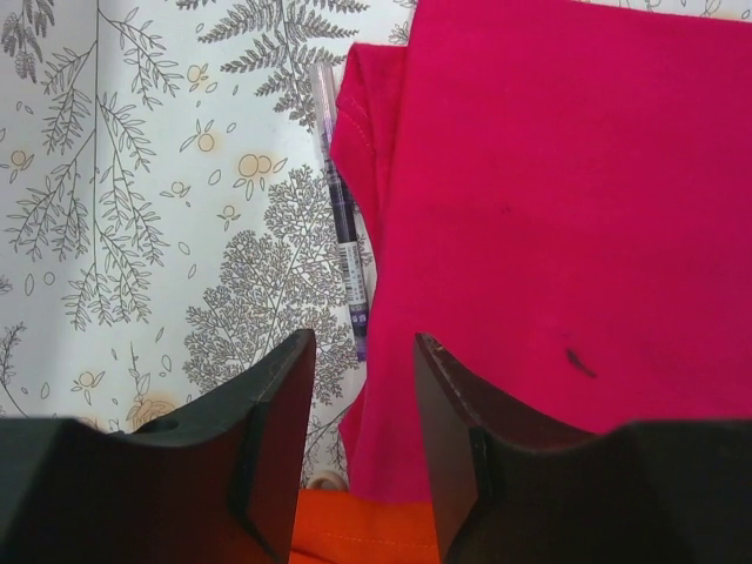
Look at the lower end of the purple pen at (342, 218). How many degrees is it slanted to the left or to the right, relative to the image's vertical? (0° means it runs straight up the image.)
11° to the right.
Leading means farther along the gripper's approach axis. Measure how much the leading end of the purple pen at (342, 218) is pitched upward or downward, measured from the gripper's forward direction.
41° upward.
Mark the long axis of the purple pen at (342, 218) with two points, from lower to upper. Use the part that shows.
(368, 360) and (314, 64)
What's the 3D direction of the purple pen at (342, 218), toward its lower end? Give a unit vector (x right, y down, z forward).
[0.18, 0.98, 0.01]
